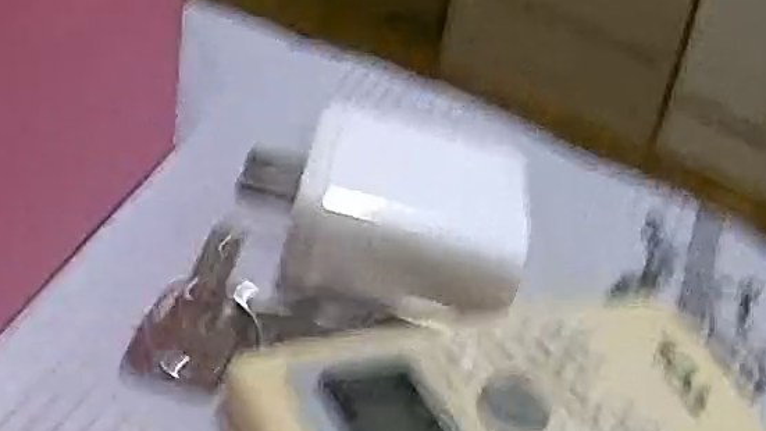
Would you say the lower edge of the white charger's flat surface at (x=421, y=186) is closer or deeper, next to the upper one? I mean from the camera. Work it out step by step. Normal (right, down, forward): [0.24, -0.79, -0.57]
Result: closer
